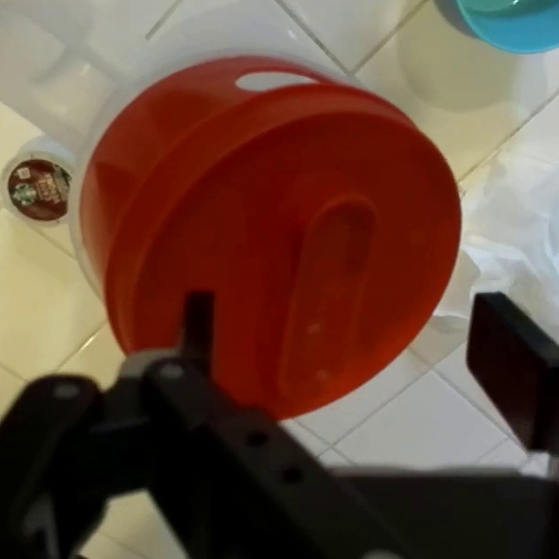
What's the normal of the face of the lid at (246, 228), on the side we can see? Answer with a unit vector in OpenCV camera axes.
[0.31, 0.45, -0.84]

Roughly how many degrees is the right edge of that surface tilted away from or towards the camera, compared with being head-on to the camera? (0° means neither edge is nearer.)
16° away from the camera

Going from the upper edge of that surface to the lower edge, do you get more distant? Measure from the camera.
yep

